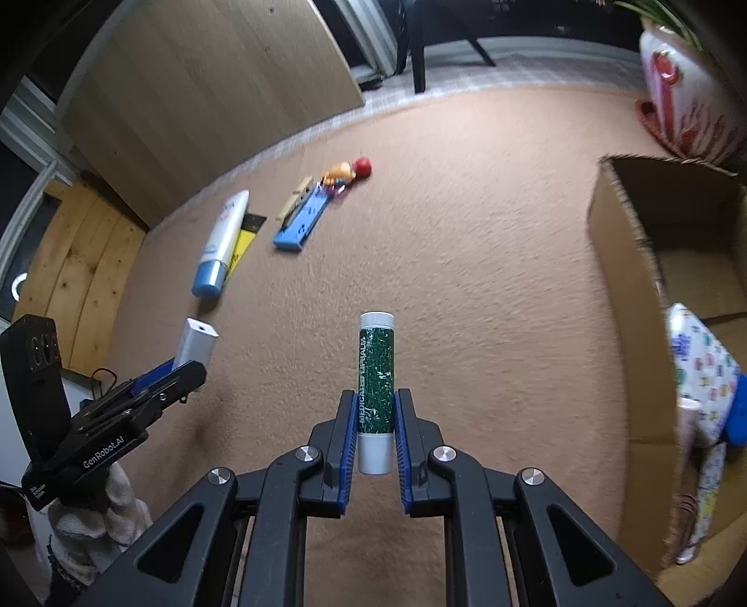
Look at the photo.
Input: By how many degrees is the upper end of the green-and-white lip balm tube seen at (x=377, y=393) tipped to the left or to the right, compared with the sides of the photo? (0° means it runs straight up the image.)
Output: Right by 2 degrees
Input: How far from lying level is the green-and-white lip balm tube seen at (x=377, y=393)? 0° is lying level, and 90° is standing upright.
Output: 3 degrees
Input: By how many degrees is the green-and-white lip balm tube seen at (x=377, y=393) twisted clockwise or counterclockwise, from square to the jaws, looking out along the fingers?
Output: CW by 2 degrees
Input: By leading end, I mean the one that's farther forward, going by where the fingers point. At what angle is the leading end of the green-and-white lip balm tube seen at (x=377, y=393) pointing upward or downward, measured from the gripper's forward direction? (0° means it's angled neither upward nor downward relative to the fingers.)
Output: Up by 58 degrees
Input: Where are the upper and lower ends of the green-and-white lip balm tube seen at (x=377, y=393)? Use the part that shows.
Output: (x=379, y=311) and (x=374, y=475)
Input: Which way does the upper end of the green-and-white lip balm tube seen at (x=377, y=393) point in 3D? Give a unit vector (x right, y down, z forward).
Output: x=0.03, y=-0.93, z=0.37
